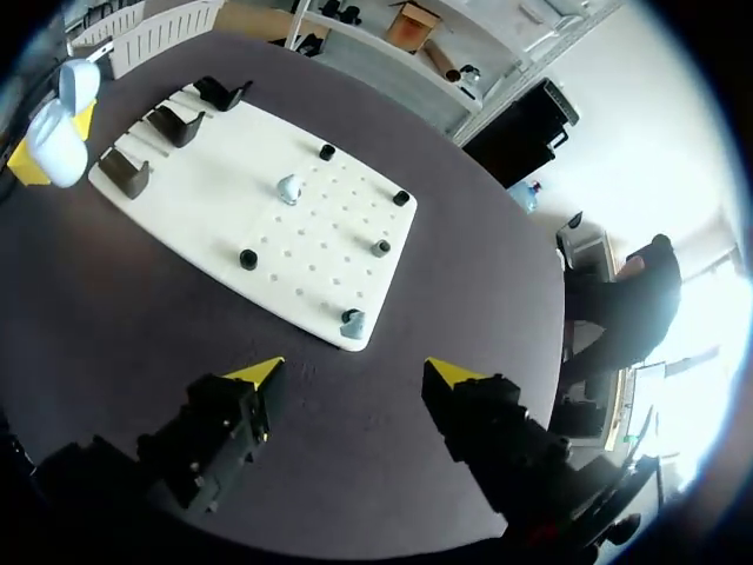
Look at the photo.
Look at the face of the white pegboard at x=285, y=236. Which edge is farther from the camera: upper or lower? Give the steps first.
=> Normal (right, down, forward): x=0.46, y=-0.25, z=-0.86
Result: Upper
